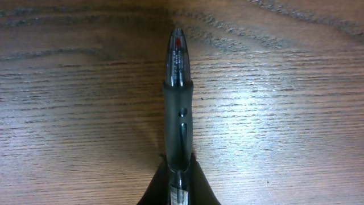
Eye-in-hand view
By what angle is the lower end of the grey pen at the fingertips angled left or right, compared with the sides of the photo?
right by 1 degree
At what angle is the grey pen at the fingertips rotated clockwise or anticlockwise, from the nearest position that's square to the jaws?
anticlockwise by 1 degree
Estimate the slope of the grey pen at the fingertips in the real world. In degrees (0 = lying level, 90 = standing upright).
8 degrees
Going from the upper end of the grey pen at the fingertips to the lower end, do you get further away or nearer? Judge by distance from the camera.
further away
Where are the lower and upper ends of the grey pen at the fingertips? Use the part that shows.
x=179, y=204 and x=177, y=28
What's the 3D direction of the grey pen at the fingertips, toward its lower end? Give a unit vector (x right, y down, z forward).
(0.00, 0.92, 0.38)
